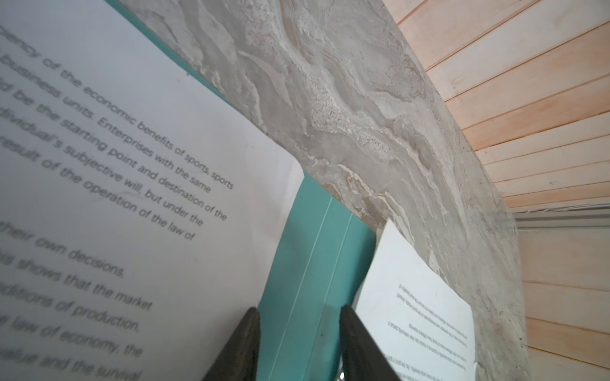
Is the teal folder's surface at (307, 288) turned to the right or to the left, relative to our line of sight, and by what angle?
38° to the right.
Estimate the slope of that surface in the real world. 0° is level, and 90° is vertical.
2°.
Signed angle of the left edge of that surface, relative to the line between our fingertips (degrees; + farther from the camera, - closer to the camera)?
-35
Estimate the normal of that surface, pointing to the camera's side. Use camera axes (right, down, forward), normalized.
[0.61, -0.18, -0.78]
